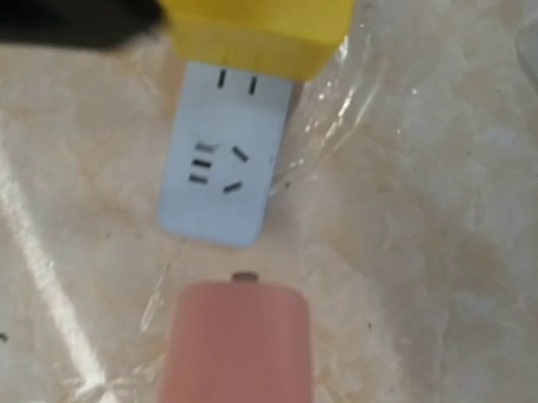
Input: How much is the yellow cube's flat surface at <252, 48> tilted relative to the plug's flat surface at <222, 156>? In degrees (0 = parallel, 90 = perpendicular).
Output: 90°.
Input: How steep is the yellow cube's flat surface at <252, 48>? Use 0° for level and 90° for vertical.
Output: 90°.
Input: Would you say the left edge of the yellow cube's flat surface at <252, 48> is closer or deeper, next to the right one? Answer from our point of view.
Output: Deeper.
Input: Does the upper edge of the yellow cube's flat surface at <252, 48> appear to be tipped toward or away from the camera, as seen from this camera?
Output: Toward the camera.
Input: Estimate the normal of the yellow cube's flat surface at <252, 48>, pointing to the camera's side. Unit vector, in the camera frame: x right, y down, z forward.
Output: x=-0.19, y=0.98, z=0.01
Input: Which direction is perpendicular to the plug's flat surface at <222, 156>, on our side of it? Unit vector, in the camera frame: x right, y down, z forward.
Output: x=0.07, y=0.02, z=-1.00
